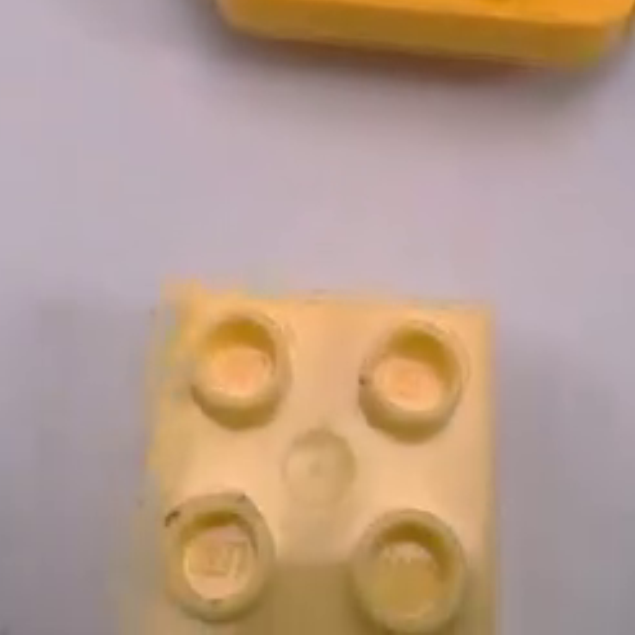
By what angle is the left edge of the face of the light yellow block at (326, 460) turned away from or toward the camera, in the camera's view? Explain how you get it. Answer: Normal (right, down, forward): [0.04, -0.28, -0.96]
Result: 3 degrees toward
